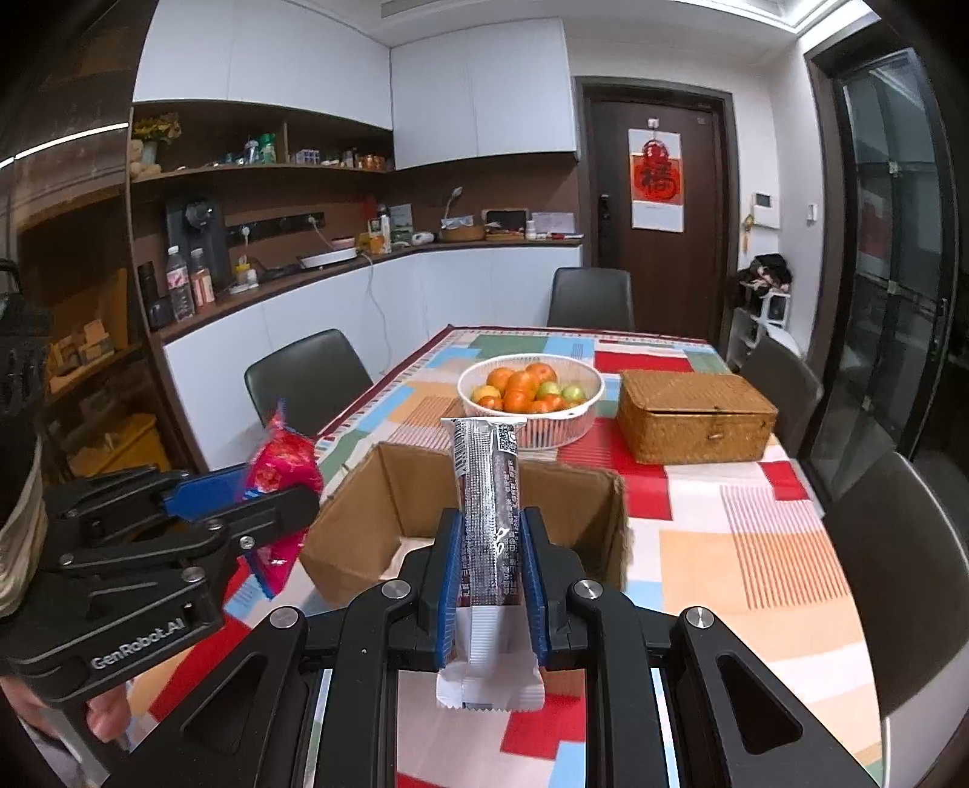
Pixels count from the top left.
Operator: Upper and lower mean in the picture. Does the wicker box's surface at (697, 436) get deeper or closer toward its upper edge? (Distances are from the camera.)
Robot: Closer
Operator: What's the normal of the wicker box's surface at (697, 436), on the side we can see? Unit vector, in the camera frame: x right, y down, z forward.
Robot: [-0.11, 0.41, -0.91]
